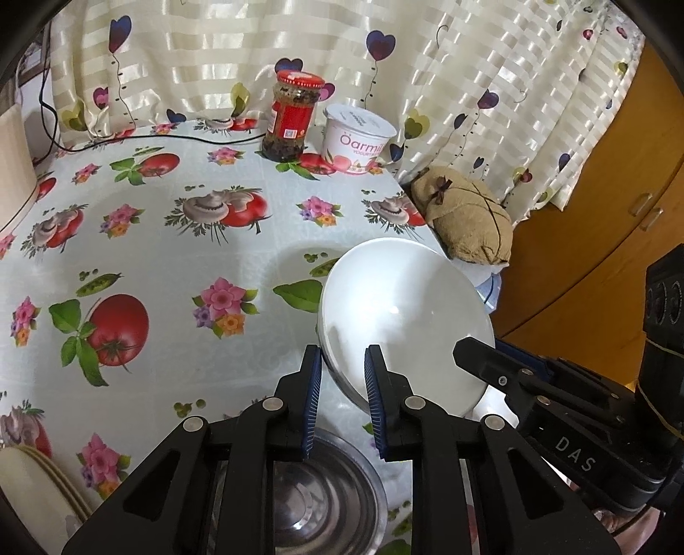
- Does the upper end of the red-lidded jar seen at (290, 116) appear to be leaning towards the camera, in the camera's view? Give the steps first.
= Ends: upper (303, 71); lower (279, 162)
Axis, lower to upper (right, down, forward): [0.32, -0.55, -0.77]
Result: yes
